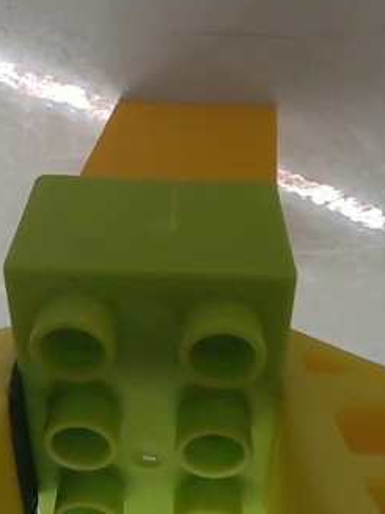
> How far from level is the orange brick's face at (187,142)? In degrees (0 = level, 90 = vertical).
85 deg.
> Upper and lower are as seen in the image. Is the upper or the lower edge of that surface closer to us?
The lower edge.
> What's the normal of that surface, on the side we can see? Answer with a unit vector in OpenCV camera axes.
(0.00, -0.71, -0.71)
